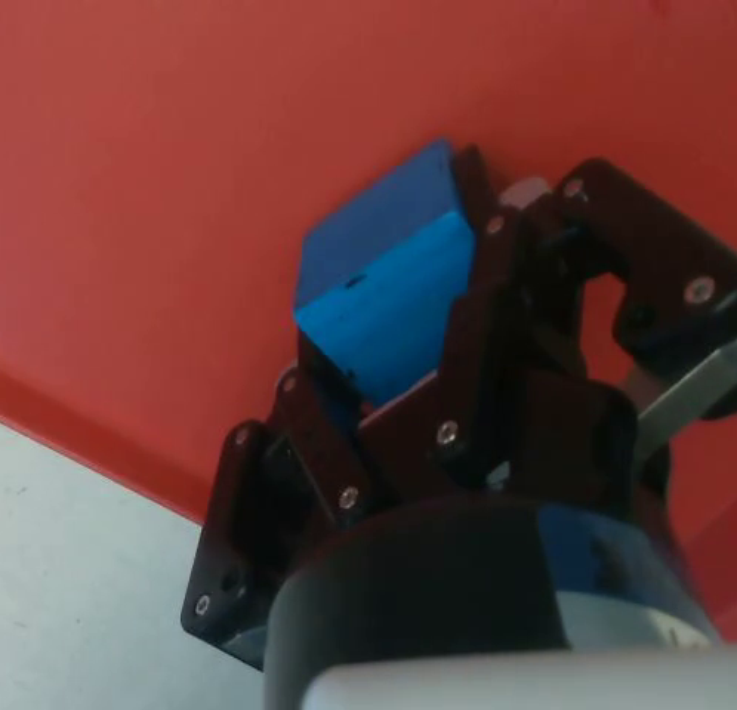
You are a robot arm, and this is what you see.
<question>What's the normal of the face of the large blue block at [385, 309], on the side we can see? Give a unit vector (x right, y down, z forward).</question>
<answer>[-0.09, 0.44, -0.89]</answer>
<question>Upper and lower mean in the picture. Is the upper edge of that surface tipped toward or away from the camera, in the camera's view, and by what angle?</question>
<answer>23° toward</answer>
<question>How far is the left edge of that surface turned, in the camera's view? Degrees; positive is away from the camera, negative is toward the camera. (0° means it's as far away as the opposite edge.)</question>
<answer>5</answer>
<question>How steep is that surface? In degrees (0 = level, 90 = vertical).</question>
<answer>8°</answer>
